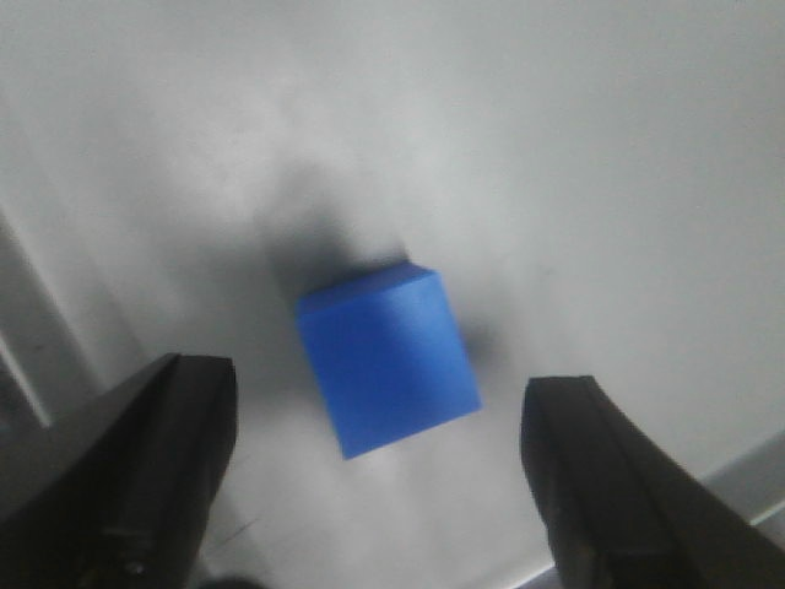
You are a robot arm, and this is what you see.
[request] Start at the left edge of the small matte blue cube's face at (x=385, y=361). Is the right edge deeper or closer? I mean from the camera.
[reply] Deeper.
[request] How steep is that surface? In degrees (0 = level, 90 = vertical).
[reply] 3°.
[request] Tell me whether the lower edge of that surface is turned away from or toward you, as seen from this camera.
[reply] Away.
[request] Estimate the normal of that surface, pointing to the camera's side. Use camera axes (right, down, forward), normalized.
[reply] [0.17, 0.11, -0.98]
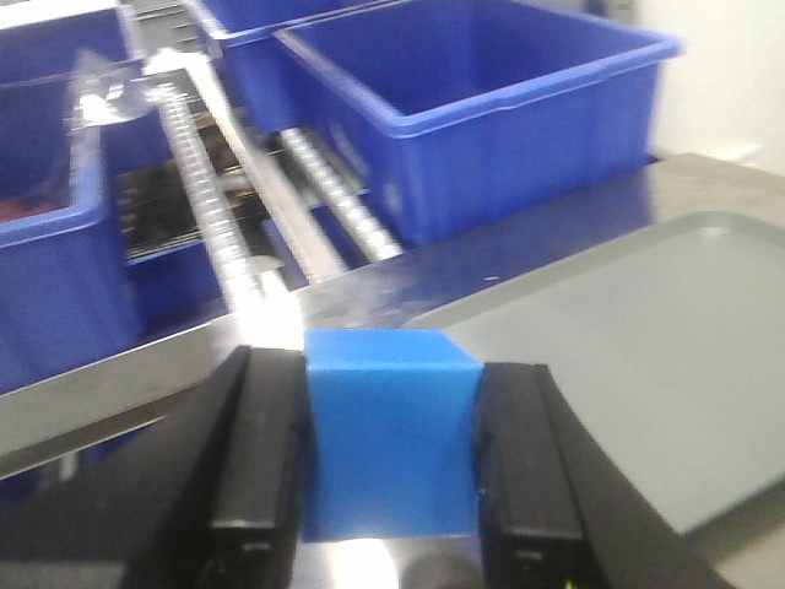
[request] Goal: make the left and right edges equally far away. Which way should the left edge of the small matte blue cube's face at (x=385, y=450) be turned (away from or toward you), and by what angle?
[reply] Turn it 6° away from me.
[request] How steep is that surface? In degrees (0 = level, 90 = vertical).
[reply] 72°.
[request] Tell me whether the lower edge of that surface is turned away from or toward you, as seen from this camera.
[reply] Away.
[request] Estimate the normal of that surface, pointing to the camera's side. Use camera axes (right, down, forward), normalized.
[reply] [0.11, 0.22, -0.97]
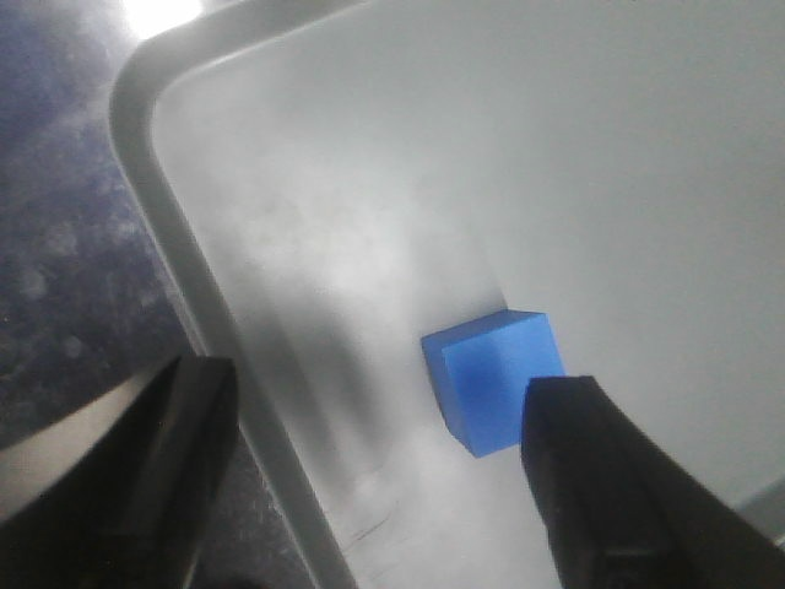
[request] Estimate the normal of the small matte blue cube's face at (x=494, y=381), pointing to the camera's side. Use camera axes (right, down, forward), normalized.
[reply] [0.11, -0.05, -0.99]
